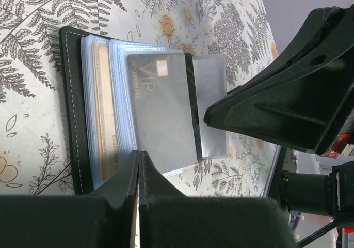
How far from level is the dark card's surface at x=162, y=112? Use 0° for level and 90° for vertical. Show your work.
Normal (right, down, forward): [0.63, 0.01, -0.78]
Up: [0.79, -0.10, -0.61]
Result: 15°
